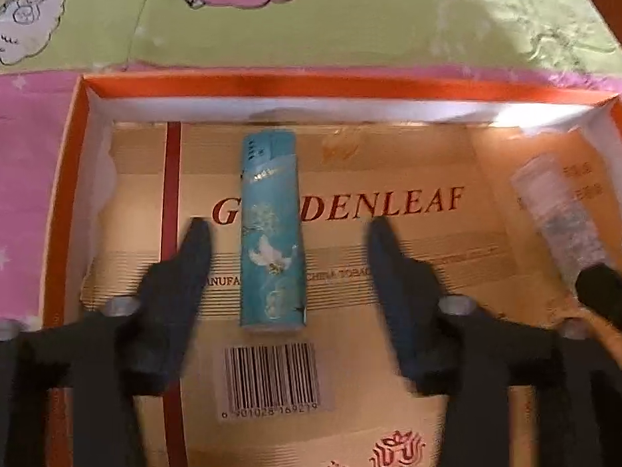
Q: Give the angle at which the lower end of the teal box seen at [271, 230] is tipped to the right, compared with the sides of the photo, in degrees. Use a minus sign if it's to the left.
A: 0
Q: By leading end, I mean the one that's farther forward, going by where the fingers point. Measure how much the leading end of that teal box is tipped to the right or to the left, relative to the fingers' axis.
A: Left by 2 deg
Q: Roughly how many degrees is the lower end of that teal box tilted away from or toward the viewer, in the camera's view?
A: Toward by 24 deg
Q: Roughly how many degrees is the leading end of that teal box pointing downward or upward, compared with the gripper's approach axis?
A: Up by 37 deg
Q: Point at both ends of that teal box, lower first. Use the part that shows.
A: [272, 329] and [270, 129]
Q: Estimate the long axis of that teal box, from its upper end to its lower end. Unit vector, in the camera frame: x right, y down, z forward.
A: [0.05, 0.93, -0.38]
